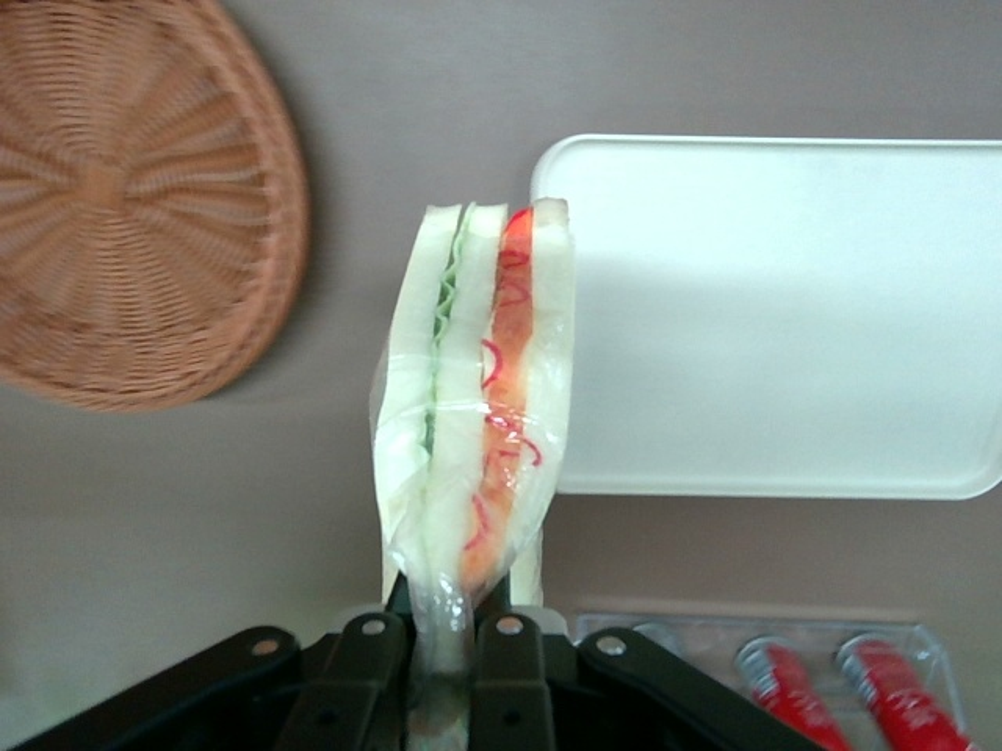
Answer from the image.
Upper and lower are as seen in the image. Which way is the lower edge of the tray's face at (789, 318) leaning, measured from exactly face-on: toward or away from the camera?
away
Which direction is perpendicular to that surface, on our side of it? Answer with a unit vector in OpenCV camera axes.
(-0.03, 0.35, -0.94)
